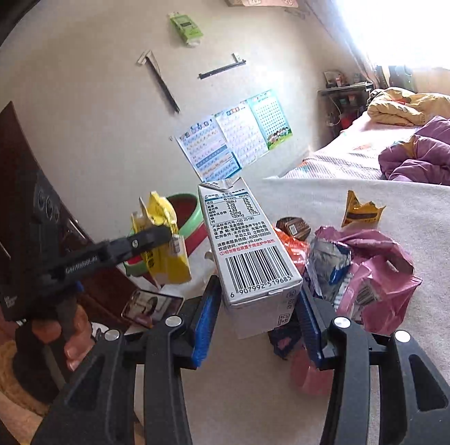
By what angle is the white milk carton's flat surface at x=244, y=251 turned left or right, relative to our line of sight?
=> left by 8 deg
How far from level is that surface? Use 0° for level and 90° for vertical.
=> 21 deg
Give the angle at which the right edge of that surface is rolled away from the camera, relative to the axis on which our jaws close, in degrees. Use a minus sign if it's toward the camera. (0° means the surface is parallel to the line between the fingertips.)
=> -4
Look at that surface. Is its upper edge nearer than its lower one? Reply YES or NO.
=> NO
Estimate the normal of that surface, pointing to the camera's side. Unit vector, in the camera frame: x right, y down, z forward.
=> [-0.16, -0.73, -0.66]
